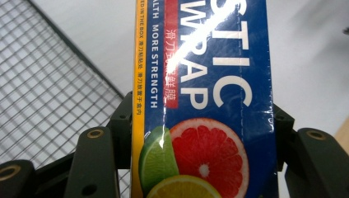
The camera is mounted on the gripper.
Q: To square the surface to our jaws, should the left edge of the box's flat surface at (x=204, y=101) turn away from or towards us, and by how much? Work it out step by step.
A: Normal (right, down, forward): x=-0.02, y=-0.13, z=-0.99
Line between the fingertips: x=1.00, y=0.00, z=0.00
Result: Turn it towards us by 1°
